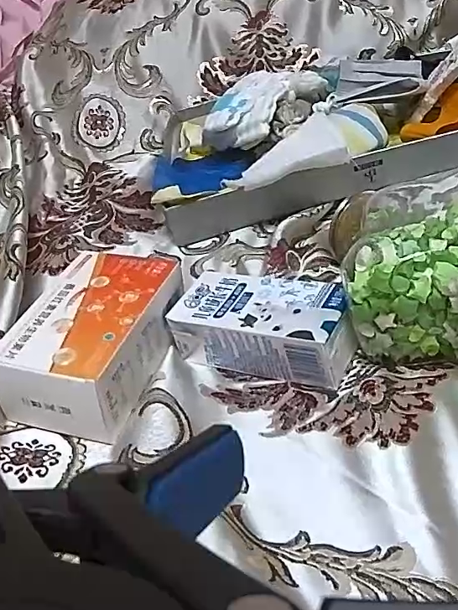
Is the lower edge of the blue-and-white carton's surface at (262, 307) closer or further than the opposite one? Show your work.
Normal (right, down, forward): (-0.28, -0.78, -0.56)
Result: Closer.
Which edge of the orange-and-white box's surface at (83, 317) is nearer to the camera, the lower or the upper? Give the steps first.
Normal (right, down, forward): (-0.06, -0.84, -0.54)
Result: Lower.
